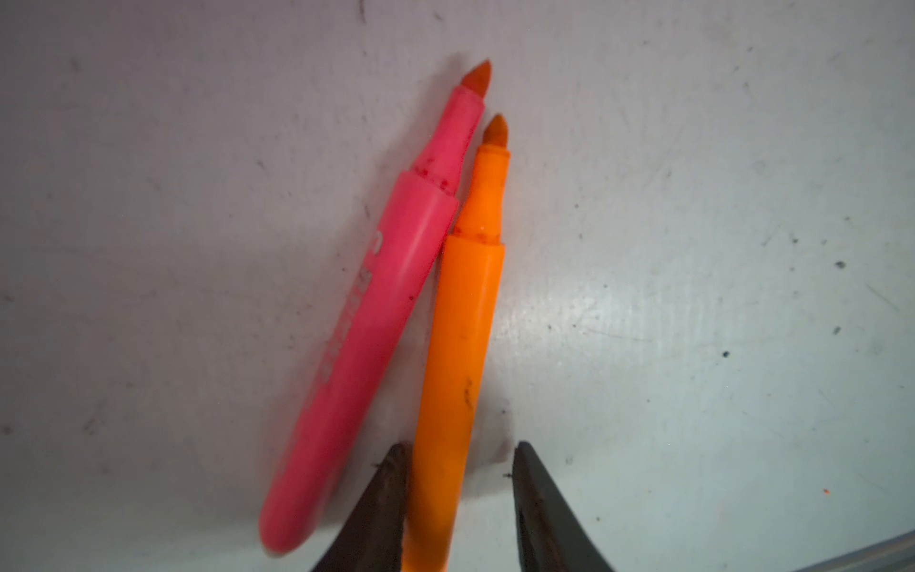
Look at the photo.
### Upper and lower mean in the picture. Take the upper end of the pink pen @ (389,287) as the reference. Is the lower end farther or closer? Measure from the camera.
farther

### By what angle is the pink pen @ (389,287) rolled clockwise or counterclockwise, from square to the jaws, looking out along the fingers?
26 deg clockwise

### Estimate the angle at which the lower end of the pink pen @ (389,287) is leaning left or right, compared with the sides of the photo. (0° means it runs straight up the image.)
23 deg left

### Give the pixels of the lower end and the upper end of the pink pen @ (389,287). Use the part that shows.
(278,555) and (484,59)

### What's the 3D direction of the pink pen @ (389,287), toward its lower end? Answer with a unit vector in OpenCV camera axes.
(-0.43, 0.89, 0.17)

